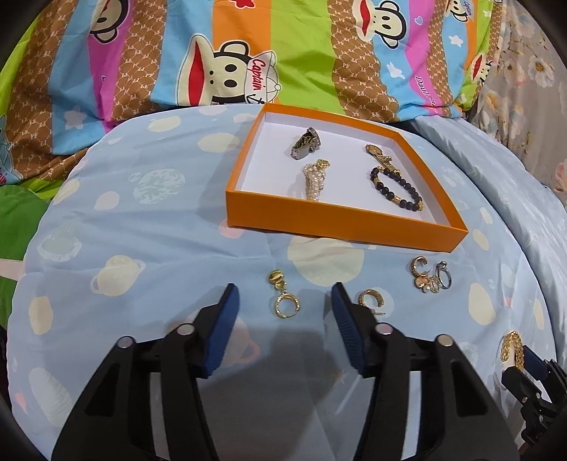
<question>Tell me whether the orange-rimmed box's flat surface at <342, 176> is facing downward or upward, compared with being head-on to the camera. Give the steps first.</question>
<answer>Normal (right, down, forward): (0.13, -0.63, -0.76)
Result: Up</answer>
